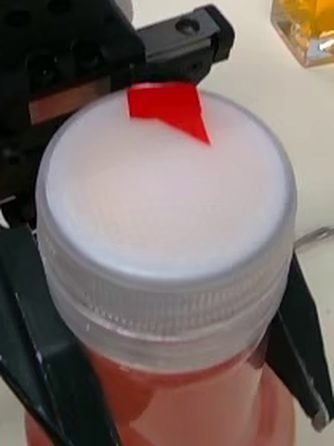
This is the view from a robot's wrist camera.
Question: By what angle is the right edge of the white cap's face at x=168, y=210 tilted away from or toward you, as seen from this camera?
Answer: away by 3 degrees

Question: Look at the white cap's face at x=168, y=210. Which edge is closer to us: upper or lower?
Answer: lower

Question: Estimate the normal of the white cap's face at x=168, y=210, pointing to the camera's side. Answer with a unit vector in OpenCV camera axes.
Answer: [0.04, -0.55, -0.84]

